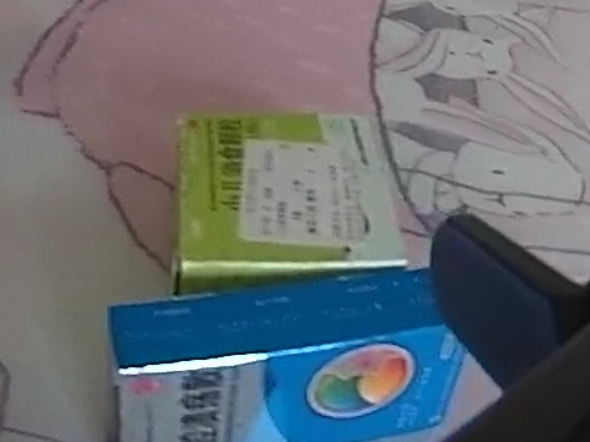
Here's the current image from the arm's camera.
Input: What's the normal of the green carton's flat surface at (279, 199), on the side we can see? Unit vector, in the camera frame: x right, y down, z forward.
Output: x=0.10, y=-0.77, z=-0.63
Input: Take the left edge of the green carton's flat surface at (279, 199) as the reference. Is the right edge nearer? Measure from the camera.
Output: no
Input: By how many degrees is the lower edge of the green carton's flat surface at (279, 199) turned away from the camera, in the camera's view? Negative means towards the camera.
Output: -52
